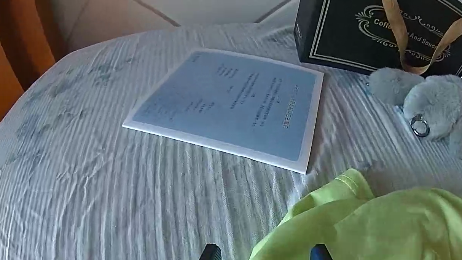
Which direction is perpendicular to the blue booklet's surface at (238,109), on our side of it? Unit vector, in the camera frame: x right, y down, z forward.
(-0.01, -0.68, -0.73)
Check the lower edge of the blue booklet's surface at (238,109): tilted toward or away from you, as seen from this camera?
toward
